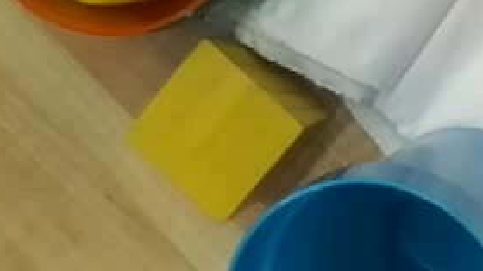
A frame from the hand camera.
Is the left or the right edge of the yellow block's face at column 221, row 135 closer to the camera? Right.
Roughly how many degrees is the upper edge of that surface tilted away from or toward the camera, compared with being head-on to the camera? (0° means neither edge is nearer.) Toward by 7°.
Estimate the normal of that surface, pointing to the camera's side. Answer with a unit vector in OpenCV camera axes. [-0.30, 0.11, -0.95]
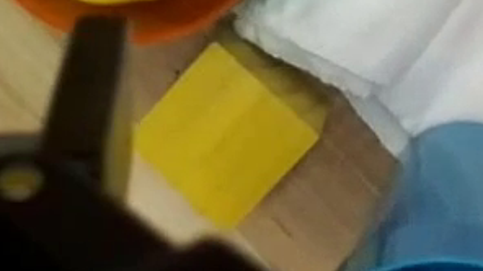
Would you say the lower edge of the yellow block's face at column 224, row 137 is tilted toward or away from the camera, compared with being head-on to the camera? Away.
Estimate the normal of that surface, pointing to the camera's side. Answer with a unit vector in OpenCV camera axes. [-0.15, 0.21, -0.97]
